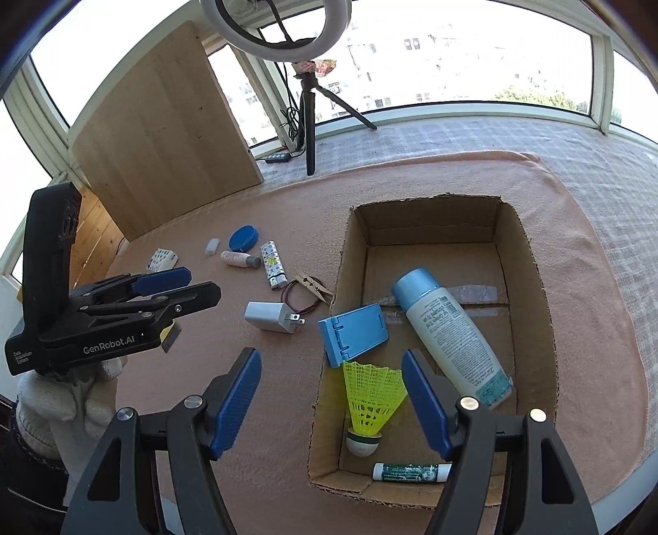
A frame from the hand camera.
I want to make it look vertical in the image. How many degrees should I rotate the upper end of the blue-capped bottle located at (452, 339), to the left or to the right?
turn it 37 degrees right

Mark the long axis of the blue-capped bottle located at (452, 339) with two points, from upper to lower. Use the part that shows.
(402, 276) and (498, 405)

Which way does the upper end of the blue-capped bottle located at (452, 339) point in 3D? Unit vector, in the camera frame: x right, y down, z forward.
(-0.45, -0.67, 0.59)

